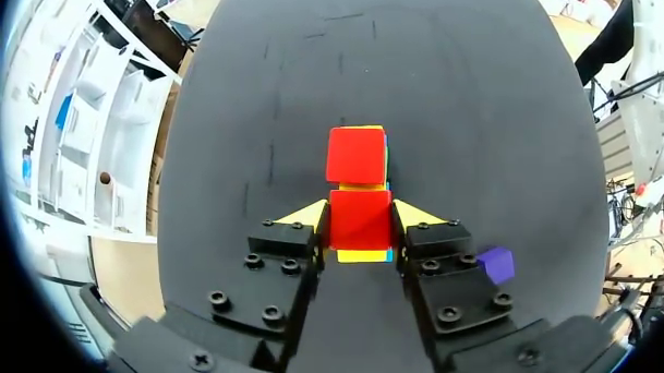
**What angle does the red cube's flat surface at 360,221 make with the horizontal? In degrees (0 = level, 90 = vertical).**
11 degrees

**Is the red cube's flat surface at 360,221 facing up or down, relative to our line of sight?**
down

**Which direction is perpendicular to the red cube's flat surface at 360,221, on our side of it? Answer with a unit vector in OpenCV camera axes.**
x=-0.17, y=0.08, z=-0.98

